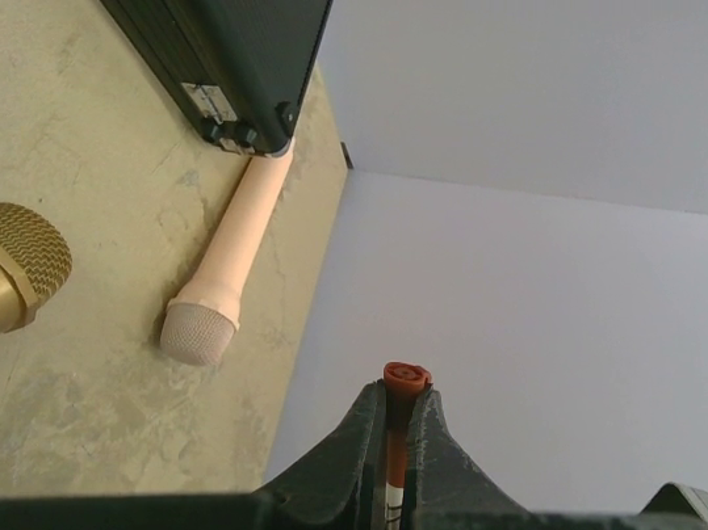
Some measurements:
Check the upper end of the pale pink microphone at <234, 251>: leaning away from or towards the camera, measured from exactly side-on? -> away from the camera
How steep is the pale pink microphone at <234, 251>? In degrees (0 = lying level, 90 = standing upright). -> 4°
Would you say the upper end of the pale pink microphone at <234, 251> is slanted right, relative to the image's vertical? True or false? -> true
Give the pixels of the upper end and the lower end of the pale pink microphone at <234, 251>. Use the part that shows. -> <282, 140> and <185, 363>
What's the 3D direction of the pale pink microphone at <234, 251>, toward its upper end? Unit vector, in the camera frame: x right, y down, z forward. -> (0.19, -0.75, 0.63)
